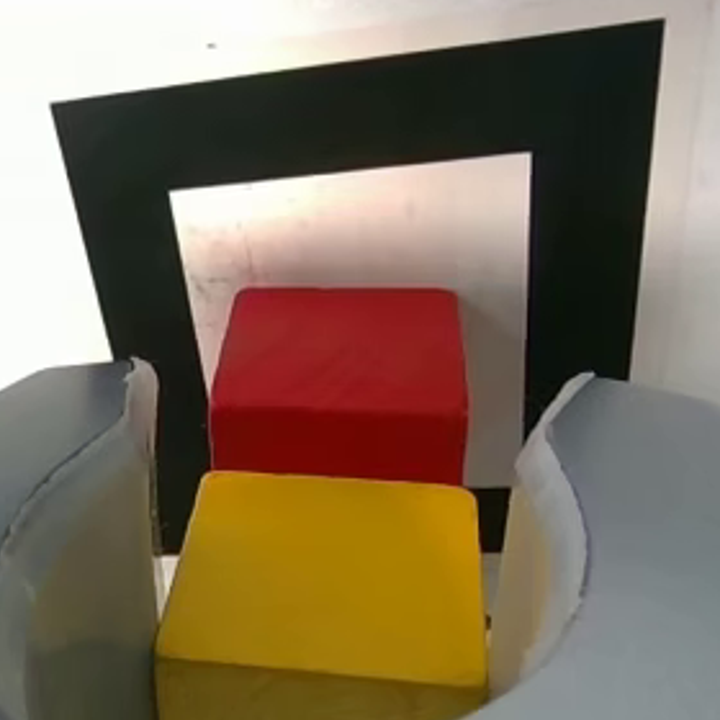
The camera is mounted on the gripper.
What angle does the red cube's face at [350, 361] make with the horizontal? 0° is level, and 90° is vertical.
87°
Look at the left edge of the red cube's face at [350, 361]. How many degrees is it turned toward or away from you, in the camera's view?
0°
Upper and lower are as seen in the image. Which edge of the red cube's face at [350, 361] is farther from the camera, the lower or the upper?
Upper
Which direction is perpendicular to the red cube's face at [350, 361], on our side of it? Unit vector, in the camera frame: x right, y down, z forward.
[0.00, -0.83, -0.56]
